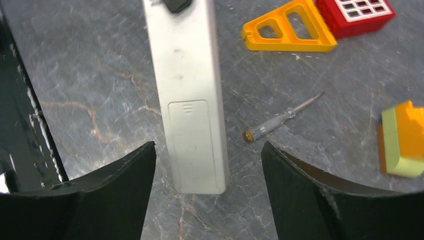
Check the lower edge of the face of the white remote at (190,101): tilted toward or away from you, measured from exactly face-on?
away
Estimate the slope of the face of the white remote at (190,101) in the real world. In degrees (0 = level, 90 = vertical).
37°
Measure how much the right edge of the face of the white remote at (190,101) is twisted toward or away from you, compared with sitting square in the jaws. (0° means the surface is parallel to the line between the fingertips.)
11° toward
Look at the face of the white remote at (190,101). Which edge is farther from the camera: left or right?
left
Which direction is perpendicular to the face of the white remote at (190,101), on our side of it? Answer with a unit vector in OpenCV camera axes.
[-0.18, 0.25, -0.95]
